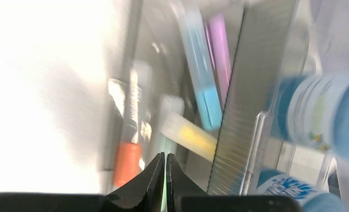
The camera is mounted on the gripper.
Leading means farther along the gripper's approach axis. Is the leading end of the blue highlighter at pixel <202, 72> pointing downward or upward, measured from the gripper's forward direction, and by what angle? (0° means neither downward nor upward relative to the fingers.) Upward by 48 degrees
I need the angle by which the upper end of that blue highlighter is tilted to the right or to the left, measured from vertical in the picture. To the left by 13 degrees
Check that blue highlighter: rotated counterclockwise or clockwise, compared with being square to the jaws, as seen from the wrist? Counterclockwise
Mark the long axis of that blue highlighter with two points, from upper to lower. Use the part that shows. <187, 8> and <215, 129>
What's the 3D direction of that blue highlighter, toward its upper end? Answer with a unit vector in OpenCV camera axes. (-0.25, -0.97, -0.02)
